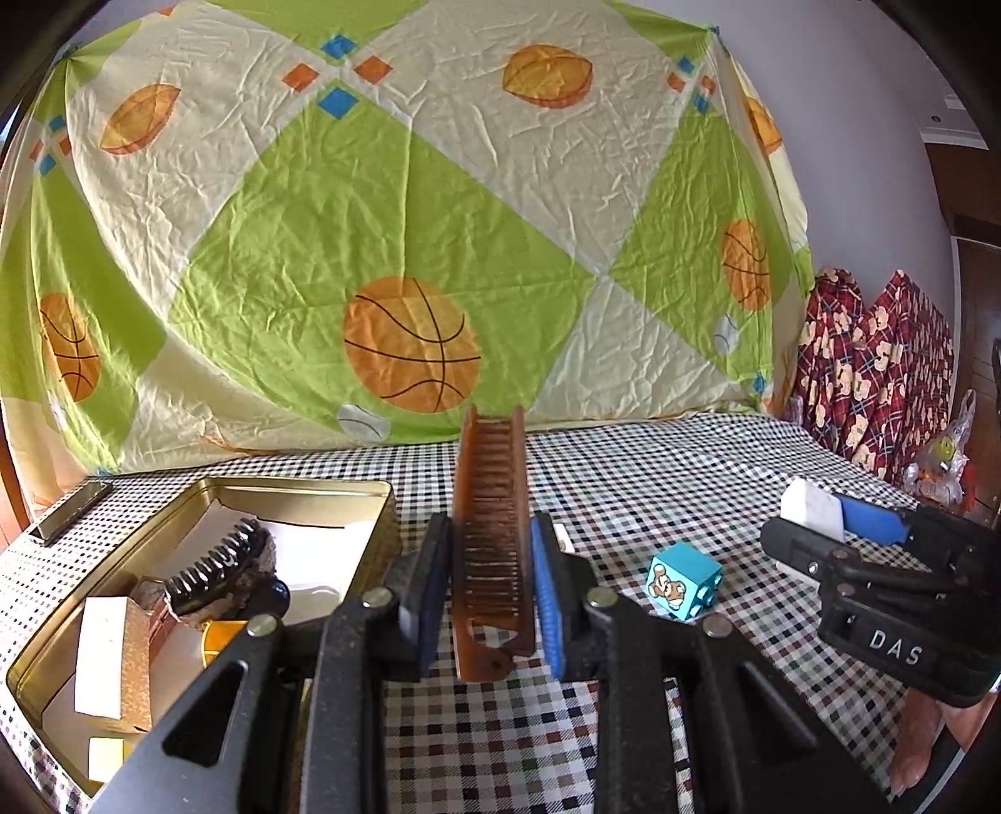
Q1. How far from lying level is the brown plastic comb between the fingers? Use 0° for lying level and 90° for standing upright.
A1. 36°

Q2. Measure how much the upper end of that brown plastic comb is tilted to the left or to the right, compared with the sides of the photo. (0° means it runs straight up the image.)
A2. 0°

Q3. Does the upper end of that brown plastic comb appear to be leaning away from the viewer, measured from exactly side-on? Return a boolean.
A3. true

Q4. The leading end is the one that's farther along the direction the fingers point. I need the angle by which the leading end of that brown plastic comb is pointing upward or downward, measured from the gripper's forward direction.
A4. 41° upward

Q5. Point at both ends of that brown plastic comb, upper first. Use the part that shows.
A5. (492, 407) and (492, 681)

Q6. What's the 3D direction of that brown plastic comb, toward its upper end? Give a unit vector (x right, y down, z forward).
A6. (-0.02, -0.80, 0.60)

